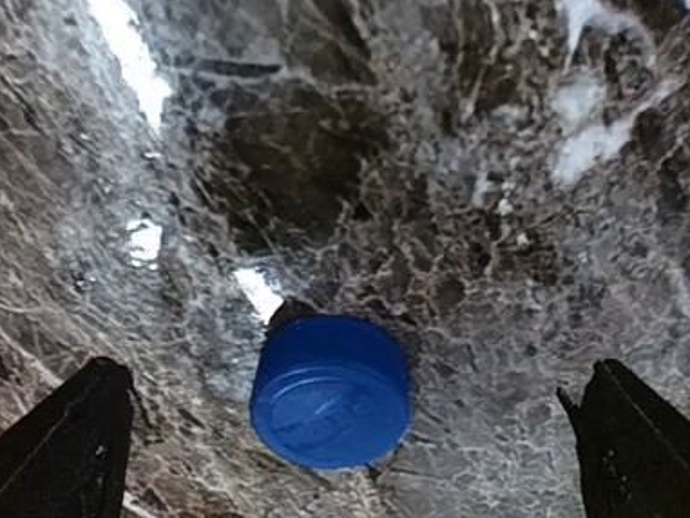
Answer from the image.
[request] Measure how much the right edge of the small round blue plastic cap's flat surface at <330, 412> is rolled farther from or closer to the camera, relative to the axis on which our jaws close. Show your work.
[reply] Normal (right, down, forward): x=0.05, y=0.45, z=-0.89
Line between the fingertips: x=1.00, y=0.00, z=-0.02
Result: 4 degrees farther
